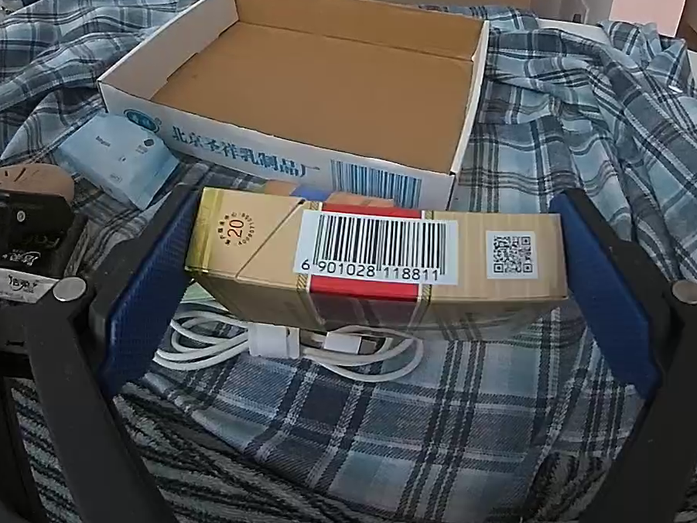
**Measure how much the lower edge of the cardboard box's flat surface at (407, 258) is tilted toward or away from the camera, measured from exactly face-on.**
20 degrees toward the camera

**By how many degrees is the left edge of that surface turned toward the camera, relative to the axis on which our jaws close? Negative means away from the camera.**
1

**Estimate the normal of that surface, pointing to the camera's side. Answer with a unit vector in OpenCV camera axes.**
(-0.02, -0.34, -0.94)

